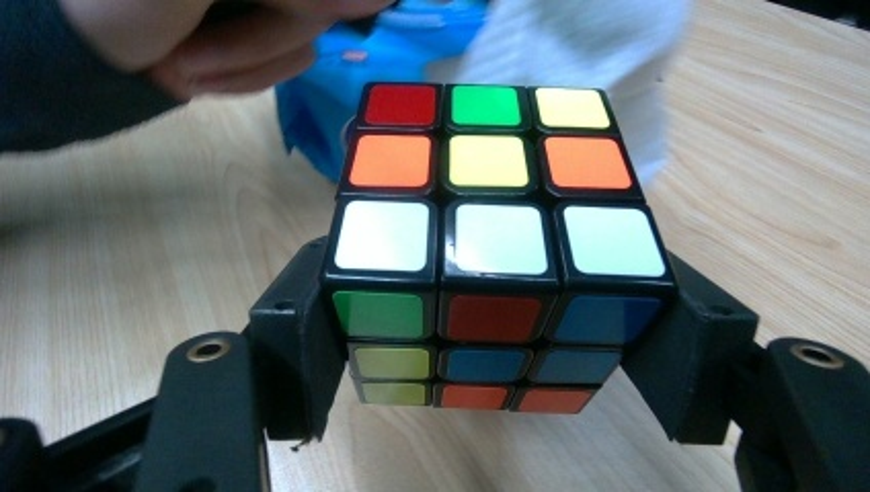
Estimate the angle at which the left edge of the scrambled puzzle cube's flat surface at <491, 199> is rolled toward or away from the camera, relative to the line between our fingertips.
0 degrees
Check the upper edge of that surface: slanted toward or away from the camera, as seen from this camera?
away
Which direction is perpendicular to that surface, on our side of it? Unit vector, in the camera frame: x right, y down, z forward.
[0.02, -0.52, -0.85]
